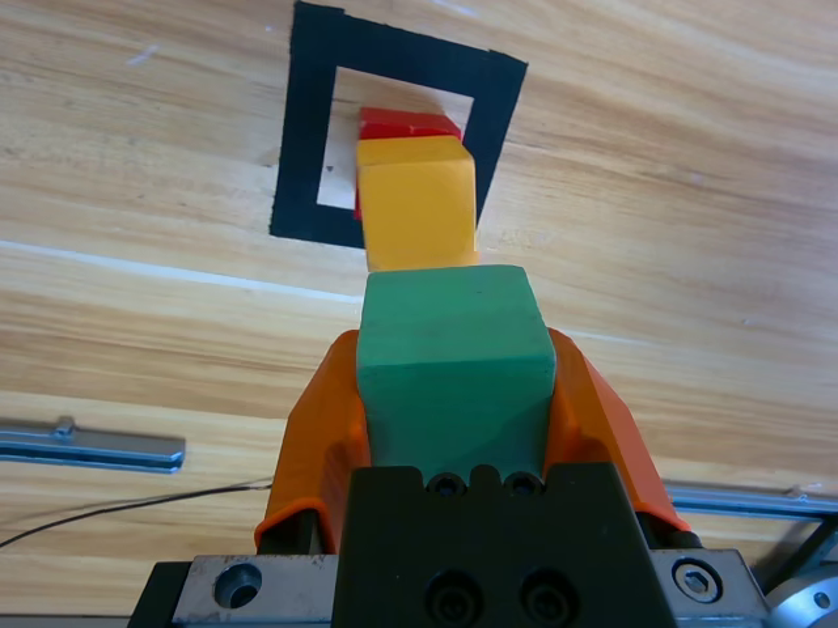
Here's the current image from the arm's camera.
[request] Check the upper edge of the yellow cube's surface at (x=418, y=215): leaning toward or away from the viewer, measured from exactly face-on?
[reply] toward
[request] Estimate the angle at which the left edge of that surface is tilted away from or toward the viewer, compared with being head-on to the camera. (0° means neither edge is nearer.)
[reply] 7 degrees toward
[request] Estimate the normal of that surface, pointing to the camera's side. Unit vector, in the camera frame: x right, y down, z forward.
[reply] x=0.11, y=0.48, z=-0.87
